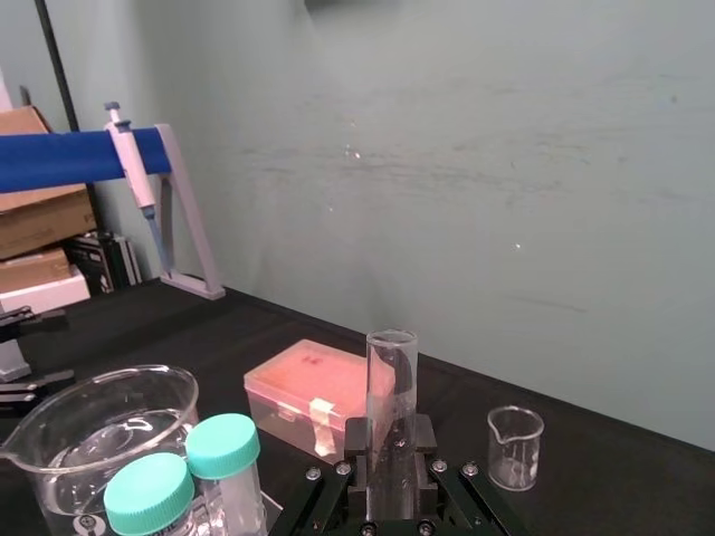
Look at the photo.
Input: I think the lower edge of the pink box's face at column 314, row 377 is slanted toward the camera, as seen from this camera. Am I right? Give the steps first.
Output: Normal (right, down, forward): [-0.05, -0.94, -0.33]
Result: Yes.
